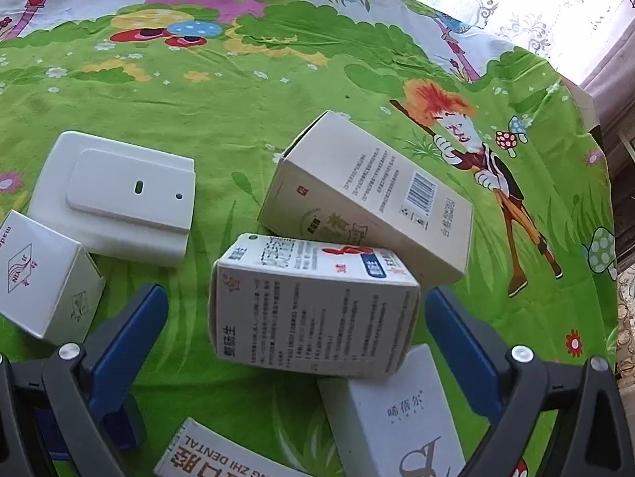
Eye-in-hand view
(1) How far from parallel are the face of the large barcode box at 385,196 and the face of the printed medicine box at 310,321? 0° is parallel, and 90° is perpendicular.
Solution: 48 degrees
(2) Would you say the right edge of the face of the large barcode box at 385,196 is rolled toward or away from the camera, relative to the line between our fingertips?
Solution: Away
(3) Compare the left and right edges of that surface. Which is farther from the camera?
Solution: Right
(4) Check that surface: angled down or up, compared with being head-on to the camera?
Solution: Up
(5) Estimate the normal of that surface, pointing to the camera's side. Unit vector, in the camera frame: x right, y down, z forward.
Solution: [0.34, -0.46, -0.82]
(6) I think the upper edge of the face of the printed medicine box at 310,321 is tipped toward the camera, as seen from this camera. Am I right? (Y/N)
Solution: Y
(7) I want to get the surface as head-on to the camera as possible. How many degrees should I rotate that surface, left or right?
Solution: Turn it 1 degree right
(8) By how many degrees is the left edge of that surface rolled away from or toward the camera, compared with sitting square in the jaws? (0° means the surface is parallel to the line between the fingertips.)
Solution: 4 degrees away
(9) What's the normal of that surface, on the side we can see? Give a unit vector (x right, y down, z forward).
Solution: [0.00, 0.25, -0.97]
